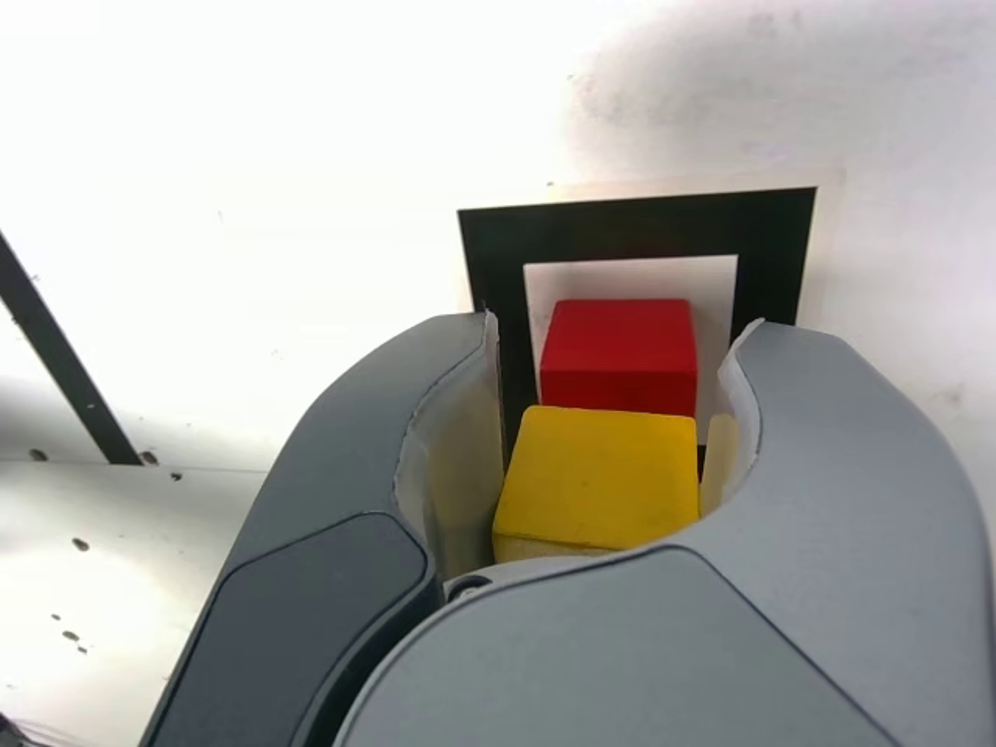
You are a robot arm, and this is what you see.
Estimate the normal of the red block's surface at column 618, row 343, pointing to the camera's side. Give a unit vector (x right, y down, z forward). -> x=-0.11, y=-0.83, z=-0.55
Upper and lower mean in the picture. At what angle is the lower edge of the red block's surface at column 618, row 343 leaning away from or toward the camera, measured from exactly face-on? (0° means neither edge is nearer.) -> Toward the camera by 59 degrees.
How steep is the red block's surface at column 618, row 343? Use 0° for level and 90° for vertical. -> 90 degrees.
